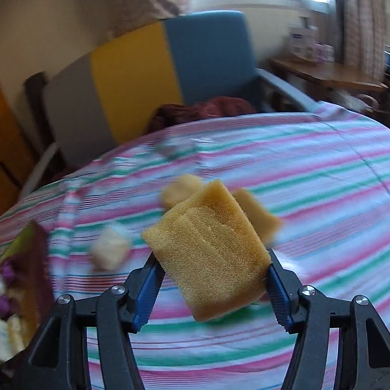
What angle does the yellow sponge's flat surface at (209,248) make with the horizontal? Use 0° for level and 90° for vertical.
24°

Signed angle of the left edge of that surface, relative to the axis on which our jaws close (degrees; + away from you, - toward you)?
-5

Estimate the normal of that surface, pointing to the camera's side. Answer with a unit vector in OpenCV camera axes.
x=0.00, y=-0.36, z=-0.93

